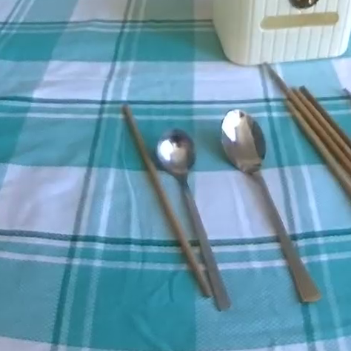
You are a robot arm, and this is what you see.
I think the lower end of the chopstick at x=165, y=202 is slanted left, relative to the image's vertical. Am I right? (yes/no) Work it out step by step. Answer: Ends: lower x=209, y=297; upper x=123, y=104
Result: No.
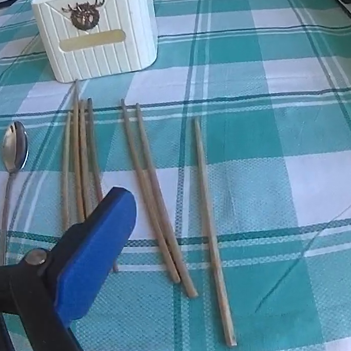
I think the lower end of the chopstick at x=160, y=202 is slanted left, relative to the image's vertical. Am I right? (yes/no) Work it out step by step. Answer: Ends: lower x=192, y=298; upper x=136, y=104
Result: No.
